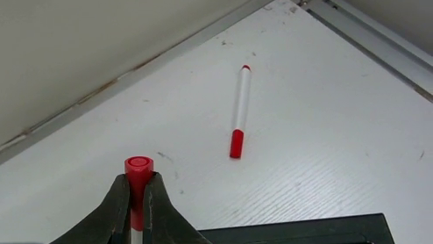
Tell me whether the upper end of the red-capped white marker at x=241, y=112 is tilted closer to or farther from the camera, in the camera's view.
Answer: farther
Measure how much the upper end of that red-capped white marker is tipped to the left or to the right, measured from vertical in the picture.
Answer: 7° right
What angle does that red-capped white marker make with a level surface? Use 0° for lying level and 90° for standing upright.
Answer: 2°
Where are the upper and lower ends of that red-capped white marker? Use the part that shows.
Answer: x=247, y=65 and x=235, y=158
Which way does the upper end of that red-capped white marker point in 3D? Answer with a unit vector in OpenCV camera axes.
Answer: [0.13, -0.83, 0.55]
